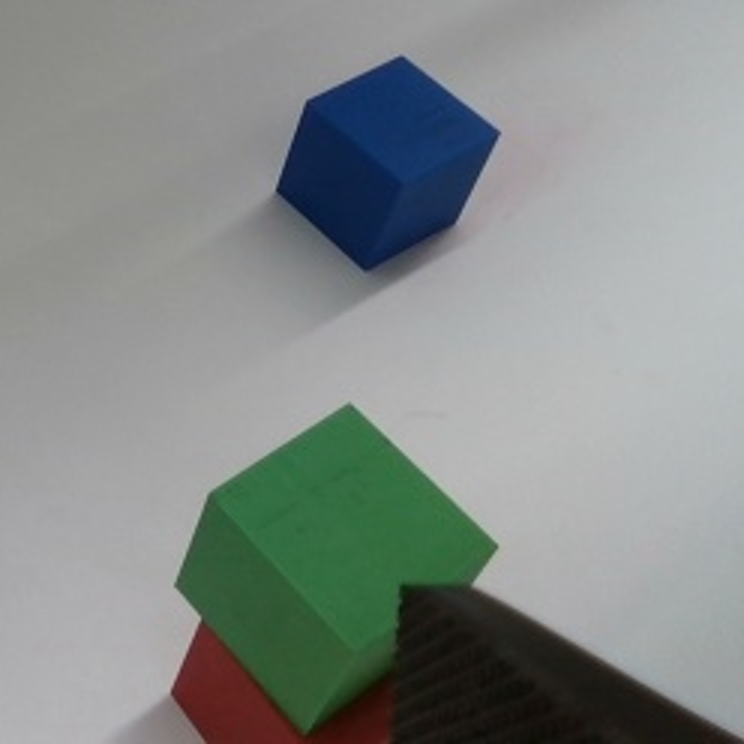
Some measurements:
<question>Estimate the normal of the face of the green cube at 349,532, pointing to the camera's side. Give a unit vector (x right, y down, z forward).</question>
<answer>[0.24, -0.53, -0.81]</answer>
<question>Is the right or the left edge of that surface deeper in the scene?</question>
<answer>The right edge</answer>
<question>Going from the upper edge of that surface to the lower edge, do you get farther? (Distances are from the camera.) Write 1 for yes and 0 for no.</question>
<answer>0</answer>
